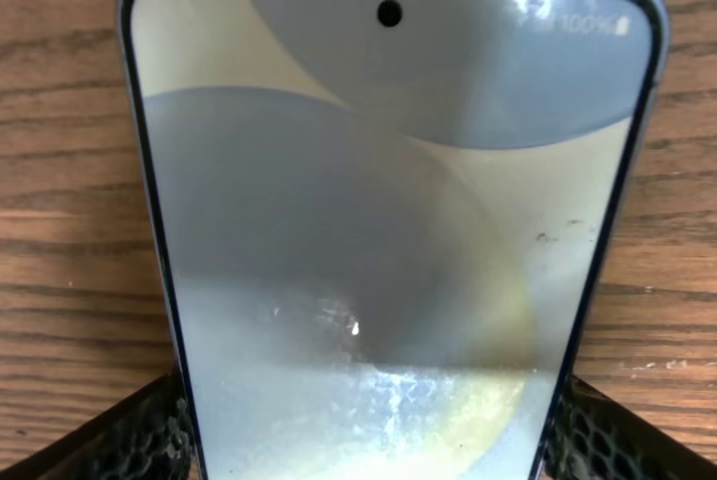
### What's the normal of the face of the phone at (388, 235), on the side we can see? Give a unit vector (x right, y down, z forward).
[-0.04, 0.38, -0.92]

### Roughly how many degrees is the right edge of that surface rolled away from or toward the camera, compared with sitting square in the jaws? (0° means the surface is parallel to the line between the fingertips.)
0 degrees

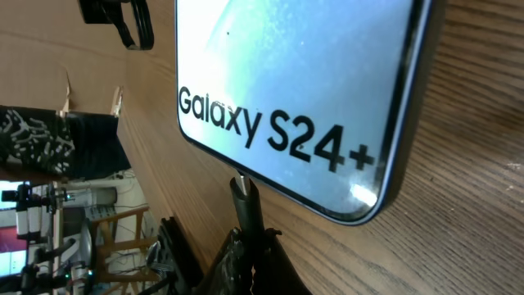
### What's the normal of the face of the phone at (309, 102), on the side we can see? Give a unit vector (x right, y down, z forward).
[-0.73, 0.12, -0.67]

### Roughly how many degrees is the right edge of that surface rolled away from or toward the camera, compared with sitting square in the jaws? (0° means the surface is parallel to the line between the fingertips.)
Toward the camera by 47 degrees

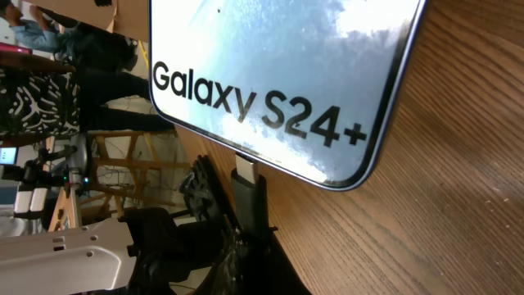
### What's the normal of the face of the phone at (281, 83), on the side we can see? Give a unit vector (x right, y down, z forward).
[-0.53, 0.18, -0.83]

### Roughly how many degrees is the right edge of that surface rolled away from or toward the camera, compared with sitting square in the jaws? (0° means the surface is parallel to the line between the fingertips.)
Toward the camera by 32 degrees

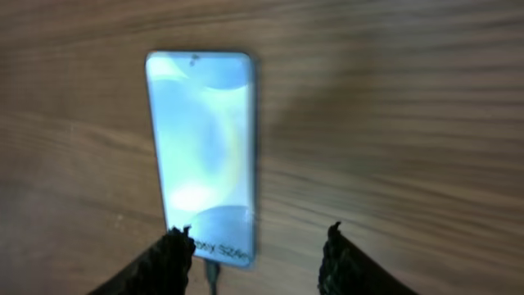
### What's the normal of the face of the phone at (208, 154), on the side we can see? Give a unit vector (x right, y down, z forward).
[-0.28, 0.31, -0.91]

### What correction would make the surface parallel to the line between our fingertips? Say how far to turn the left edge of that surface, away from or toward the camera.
Turn it toward the camera by 16 degrees

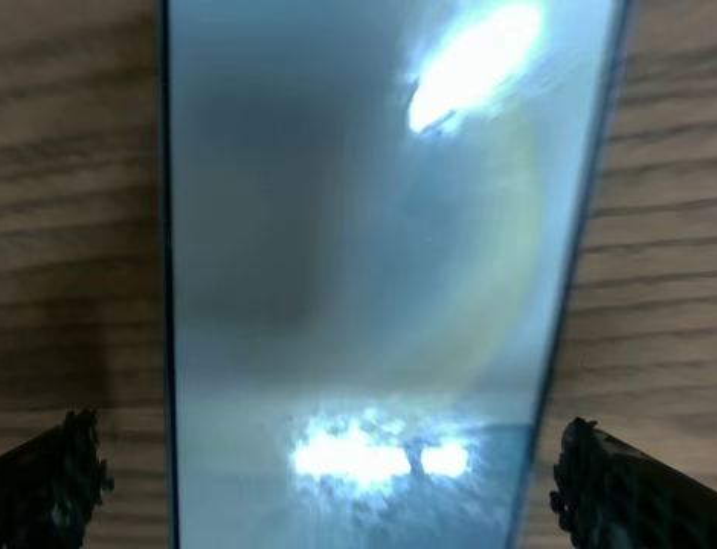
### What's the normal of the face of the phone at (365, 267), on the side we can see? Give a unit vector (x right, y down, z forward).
[0.08, 0.29, -0.95]

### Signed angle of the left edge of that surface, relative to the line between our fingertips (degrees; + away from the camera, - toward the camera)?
-2

